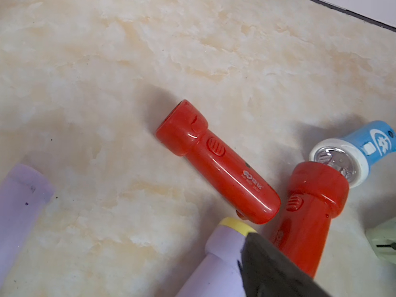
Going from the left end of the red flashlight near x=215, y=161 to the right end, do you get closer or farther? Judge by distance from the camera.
Farther
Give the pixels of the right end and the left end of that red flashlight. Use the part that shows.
x=272, y=217 and x=168, y=114
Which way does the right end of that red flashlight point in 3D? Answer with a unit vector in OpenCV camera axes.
(0.70, 0.67, 0.23)
